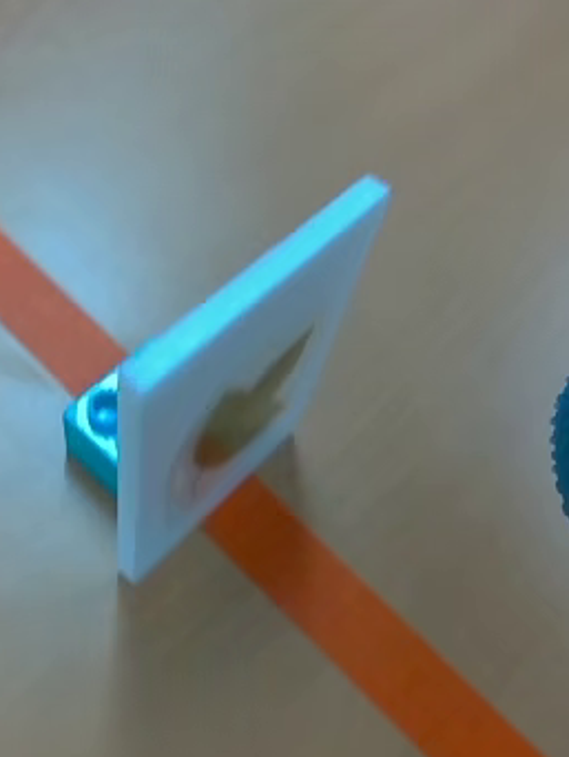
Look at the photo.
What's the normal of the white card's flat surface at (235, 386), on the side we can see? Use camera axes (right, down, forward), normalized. [0.75, 0.62, -0.25]
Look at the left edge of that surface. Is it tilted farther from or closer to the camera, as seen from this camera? closer
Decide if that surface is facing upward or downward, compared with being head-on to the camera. down
